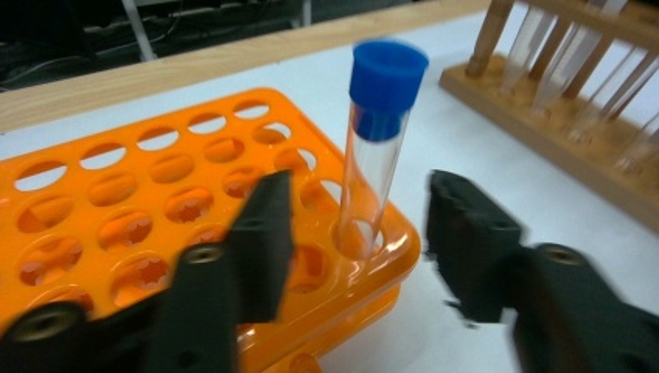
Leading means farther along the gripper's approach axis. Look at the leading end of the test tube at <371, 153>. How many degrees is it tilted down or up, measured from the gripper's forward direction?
Down by 60°.
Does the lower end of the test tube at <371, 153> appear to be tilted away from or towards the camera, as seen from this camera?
Away.
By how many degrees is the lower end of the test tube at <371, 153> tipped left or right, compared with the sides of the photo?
Left by 11°.
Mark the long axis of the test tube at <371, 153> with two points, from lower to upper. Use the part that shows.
<350, 258> and <393, 40>
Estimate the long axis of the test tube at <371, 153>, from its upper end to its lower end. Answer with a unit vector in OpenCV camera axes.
[-0.06, 0.67, 0.74]
